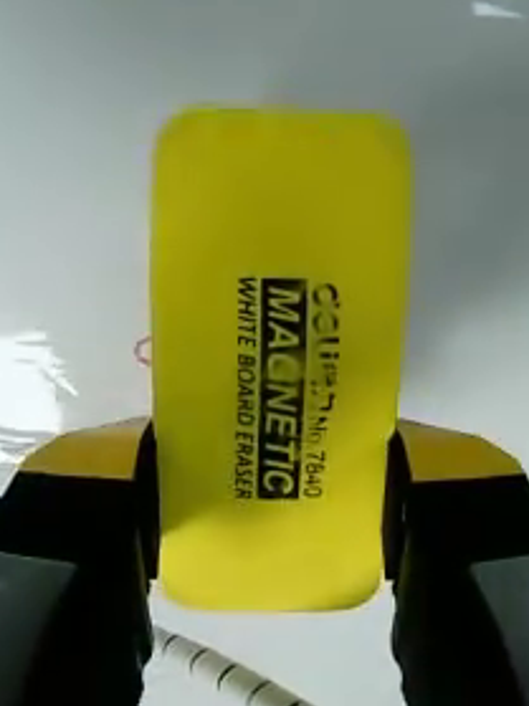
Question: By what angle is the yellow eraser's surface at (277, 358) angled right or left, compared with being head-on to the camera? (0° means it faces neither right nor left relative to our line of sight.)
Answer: 2° right.

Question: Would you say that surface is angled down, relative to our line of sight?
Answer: Yes.

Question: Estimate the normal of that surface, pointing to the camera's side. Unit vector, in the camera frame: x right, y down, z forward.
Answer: [0.01, 0.24, -0.97]

